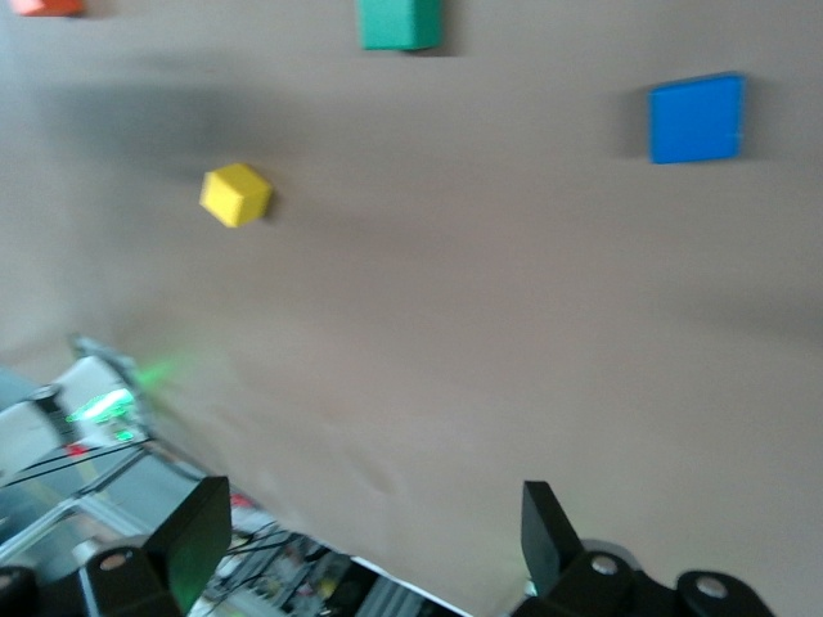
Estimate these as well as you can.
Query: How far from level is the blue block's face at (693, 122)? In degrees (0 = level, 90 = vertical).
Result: 3°
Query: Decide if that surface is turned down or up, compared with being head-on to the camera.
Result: down
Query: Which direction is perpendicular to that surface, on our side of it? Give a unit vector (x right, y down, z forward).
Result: (-0.50, 0.47, -0.73)
